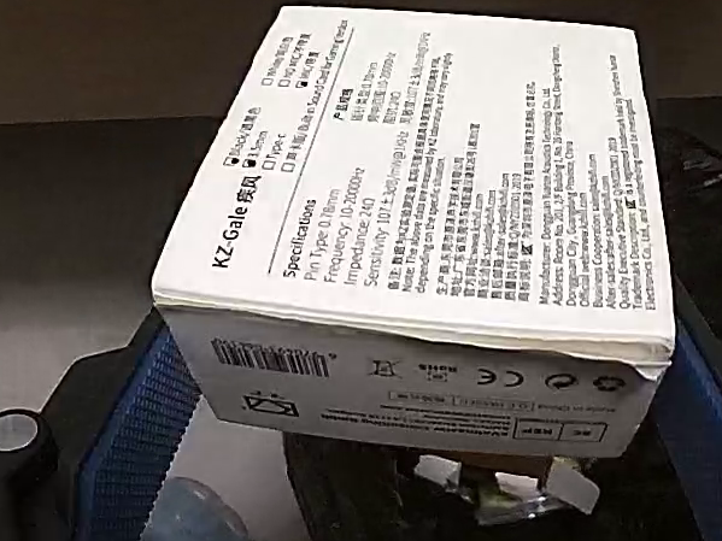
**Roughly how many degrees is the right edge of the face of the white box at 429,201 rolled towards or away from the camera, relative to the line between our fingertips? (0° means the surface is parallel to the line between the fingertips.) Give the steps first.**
Normal (right, down, forward): (-0.07, -0.59, -0.81)
Line between the fingertips: (1.00, 0.01, -0.06)
Result: 1 degree towards the camera

